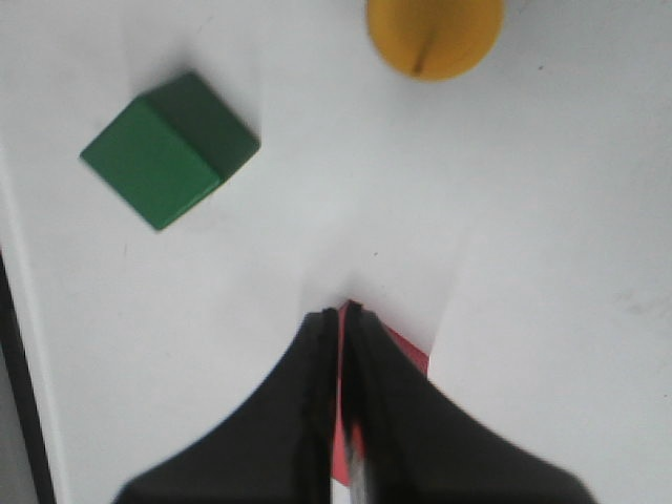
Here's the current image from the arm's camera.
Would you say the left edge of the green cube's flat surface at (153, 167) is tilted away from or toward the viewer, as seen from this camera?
Away.
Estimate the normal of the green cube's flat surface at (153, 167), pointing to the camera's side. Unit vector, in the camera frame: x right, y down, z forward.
[-0.22, 0.55, -0.81]
